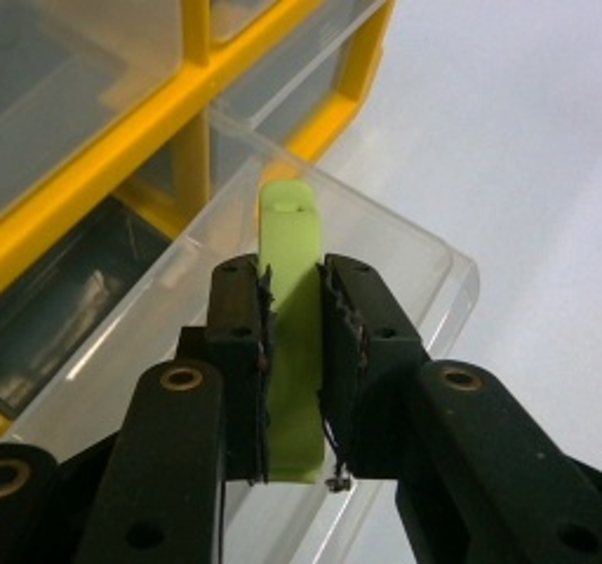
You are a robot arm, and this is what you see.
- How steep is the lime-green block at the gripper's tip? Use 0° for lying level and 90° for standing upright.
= 12 degrees
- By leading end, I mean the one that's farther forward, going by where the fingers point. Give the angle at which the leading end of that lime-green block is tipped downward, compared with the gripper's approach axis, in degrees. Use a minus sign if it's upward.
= -57
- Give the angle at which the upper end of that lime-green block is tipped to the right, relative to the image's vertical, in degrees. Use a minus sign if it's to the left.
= -2
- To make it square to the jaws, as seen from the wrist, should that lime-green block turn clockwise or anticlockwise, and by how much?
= 0 degrees
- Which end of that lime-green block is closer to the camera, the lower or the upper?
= Lower
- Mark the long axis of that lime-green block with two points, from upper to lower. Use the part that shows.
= <288, 181> and <297, 480>
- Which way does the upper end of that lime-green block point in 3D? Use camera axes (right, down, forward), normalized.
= (-0.03, -0.96, 0.26)
